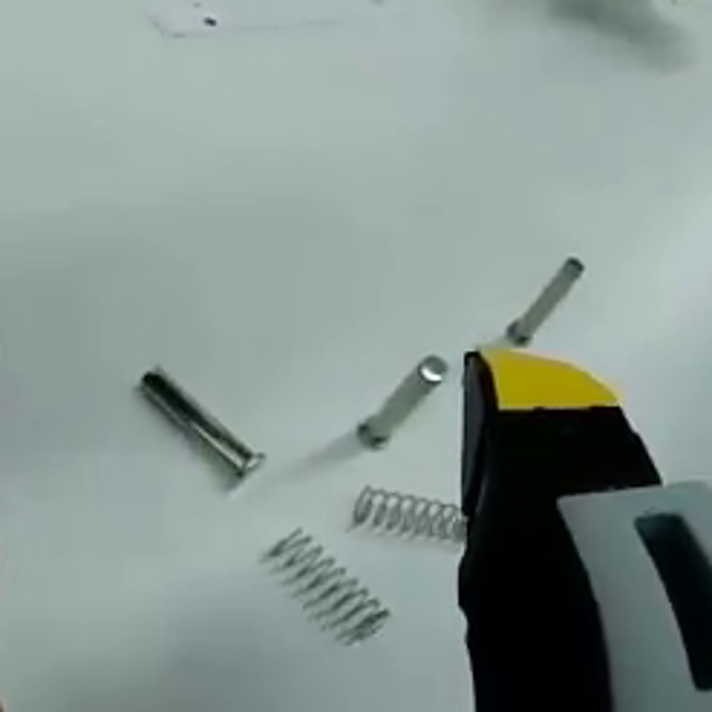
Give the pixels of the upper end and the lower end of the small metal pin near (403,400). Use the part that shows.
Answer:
(441,358) and (364,441)
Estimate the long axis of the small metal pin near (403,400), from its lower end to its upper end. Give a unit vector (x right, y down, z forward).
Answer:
[0.36, -0.52, -0.77]
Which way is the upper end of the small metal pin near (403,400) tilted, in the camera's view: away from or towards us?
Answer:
Towards us.
